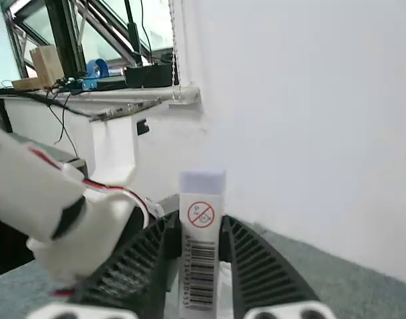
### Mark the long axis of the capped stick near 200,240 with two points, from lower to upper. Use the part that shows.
198,318 and 201,172

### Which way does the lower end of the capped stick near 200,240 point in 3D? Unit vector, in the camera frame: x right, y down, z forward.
x=-0.02, y=0.99, z=0.11

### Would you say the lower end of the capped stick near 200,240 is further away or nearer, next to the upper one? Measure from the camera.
further away

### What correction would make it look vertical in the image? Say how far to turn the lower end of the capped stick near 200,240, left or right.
turn it 1° right

